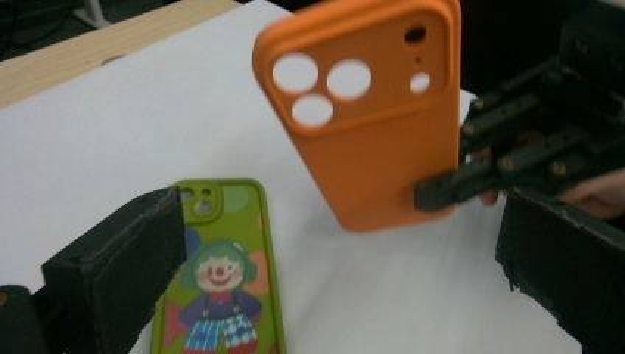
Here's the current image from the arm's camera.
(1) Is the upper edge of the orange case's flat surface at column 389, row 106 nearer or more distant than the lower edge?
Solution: Nearer.
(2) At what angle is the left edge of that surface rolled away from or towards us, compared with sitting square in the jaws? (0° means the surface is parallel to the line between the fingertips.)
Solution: 2 deg towards us.
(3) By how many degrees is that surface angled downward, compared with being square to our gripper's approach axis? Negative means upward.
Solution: 34
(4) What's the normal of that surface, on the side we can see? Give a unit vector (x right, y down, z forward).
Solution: (0.04, 0.78, -0.63)
